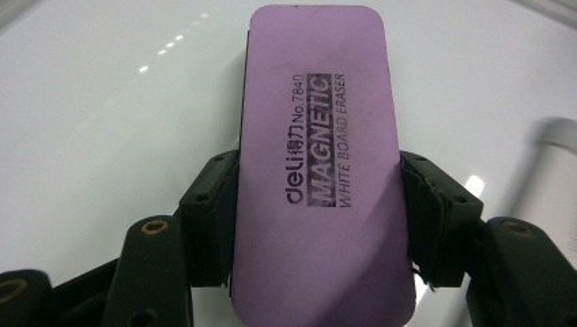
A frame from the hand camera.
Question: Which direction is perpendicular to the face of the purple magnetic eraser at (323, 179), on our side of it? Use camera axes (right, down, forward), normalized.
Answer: (-0.01, -0.31, -0.95)

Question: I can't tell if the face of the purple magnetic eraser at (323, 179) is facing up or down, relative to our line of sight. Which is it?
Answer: Up

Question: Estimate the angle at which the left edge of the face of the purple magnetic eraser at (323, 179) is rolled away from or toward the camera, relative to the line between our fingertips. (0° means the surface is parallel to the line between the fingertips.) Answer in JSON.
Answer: {"direction": "away", "degrees": 1}

